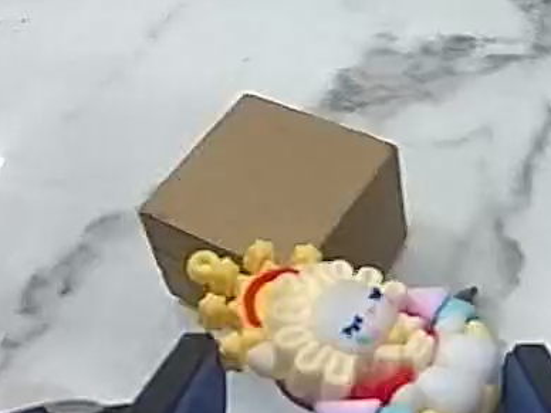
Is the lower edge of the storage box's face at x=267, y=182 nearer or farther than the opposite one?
Nearer
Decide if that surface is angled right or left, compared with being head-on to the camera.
Left
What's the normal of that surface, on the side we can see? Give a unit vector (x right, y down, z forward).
x=-0.16, y=-0.64, z=-0.75
